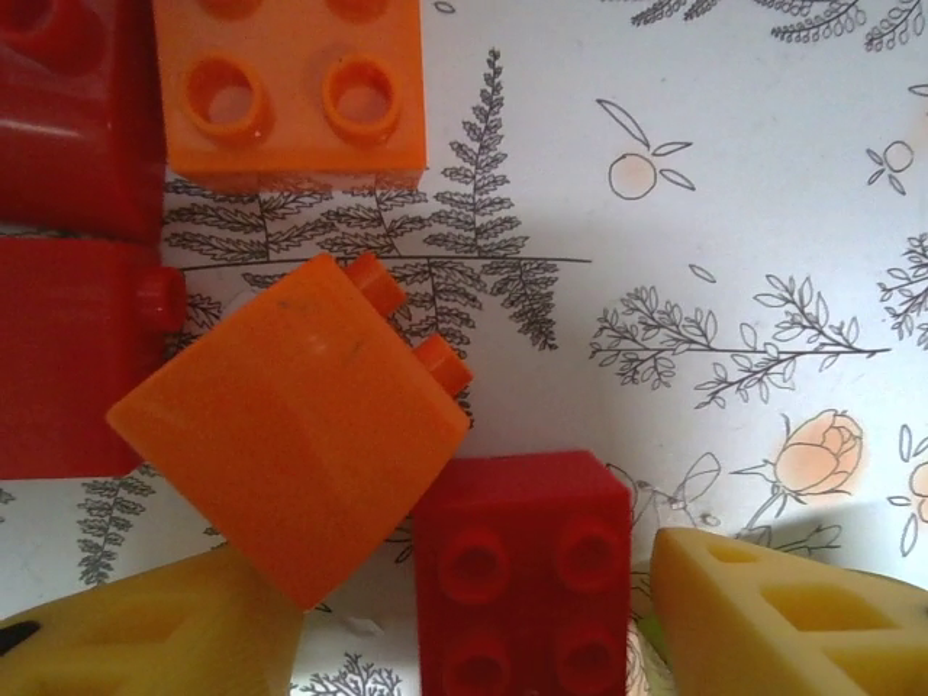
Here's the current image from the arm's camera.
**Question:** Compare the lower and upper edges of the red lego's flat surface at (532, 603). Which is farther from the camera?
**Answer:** Lower

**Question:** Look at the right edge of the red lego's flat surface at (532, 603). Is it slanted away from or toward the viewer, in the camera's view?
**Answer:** Away

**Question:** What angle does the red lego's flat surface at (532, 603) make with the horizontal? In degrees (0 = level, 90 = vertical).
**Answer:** 5°

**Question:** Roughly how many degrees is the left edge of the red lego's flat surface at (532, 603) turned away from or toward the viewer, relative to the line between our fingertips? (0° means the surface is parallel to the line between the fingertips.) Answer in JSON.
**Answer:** {"direction": "toward", "degrees": 5}

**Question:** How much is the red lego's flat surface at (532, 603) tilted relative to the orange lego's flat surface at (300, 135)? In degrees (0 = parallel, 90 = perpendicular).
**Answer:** 4°

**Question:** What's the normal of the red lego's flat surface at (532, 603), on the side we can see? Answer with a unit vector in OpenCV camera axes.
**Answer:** (0.08, 0.18, -0.98)

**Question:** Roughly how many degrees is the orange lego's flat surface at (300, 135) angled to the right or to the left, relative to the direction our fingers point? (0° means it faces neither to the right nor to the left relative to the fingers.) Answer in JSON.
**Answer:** {"direction": "right", "degrees": 7}

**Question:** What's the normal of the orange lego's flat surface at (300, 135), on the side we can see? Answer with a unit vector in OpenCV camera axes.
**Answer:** (0.10, 0.11, -0.99)

